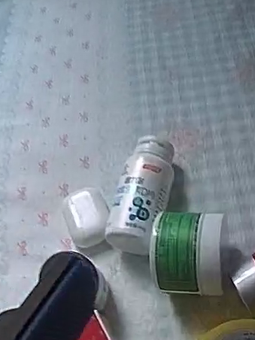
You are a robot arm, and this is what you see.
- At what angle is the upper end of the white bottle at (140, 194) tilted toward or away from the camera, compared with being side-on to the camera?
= 27 deg away
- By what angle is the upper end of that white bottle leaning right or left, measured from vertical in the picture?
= 17 deg right
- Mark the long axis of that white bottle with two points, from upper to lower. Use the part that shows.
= (158, 137) and (123, 251)
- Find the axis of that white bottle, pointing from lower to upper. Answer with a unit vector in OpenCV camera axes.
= [0.29, -0.83, 0.48]
